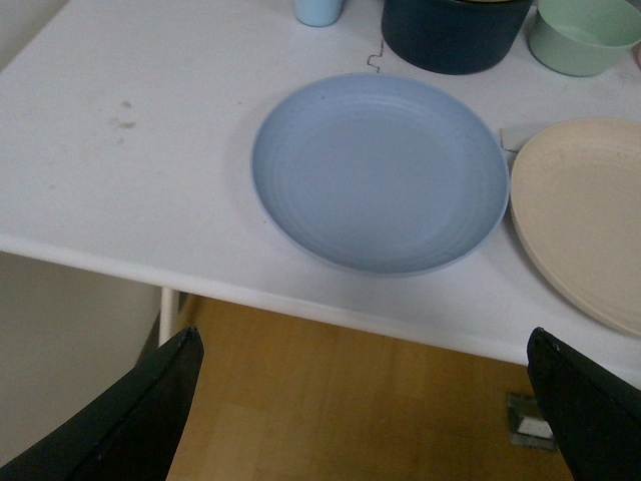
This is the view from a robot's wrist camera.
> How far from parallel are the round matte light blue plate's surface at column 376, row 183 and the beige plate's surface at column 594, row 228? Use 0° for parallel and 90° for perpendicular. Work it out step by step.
Normal (right, down, forward): (0.04, -0.50, -0.86)
Other normal: (0.03, -0.51, -0.86)
Result: 1 degree.
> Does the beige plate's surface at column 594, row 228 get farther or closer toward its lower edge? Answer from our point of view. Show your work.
Normal (right, down, forward): (0.03, -0.51, -0.86)
Result: Closer.
